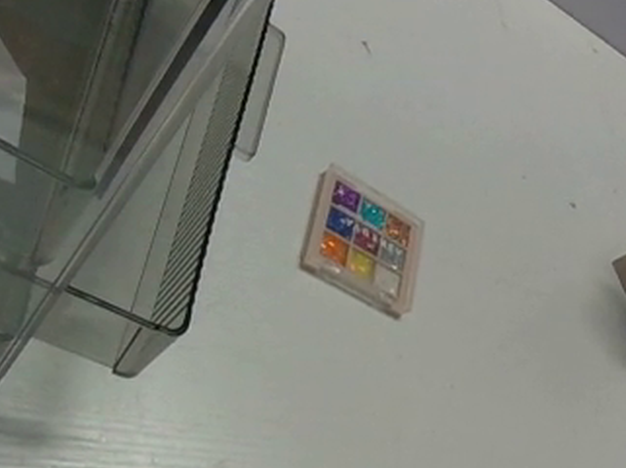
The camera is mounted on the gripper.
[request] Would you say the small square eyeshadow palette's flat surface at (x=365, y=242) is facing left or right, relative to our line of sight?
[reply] Right.
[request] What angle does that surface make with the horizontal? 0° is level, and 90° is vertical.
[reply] 1 degree.
